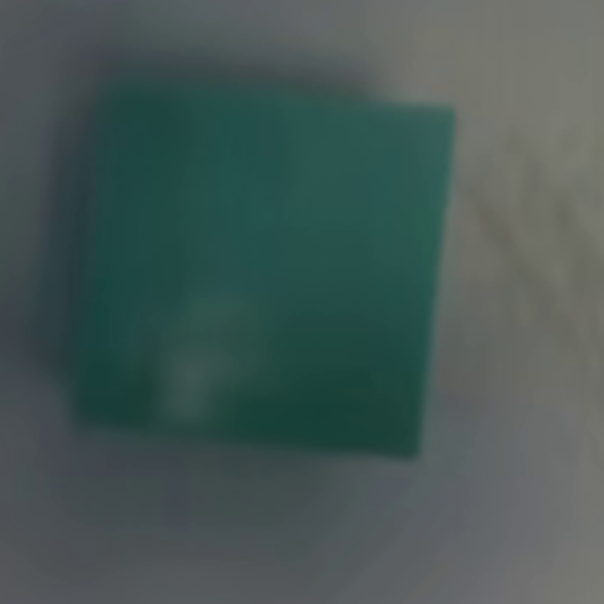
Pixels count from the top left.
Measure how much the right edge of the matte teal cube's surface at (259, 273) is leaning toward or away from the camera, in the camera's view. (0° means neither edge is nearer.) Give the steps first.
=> Normal (right, down, forward): (0.09, 0.04, -0.99)
Result: away by 4°
